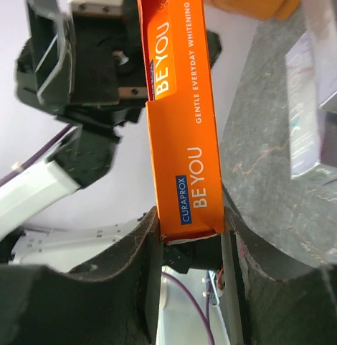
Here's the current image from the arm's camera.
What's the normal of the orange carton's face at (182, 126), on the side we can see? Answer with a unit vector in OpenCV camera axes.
[0.00, -0.08, -1.00]
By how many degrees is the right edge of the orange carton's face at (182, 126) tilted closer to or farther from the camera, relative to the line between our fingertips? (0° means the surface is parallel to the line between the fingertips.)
Farther from the camera by 6°.
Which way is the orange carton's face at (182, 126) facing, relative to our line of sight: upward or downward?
Upward.
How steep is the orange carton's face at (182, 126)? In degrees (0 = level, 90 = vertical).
80°.
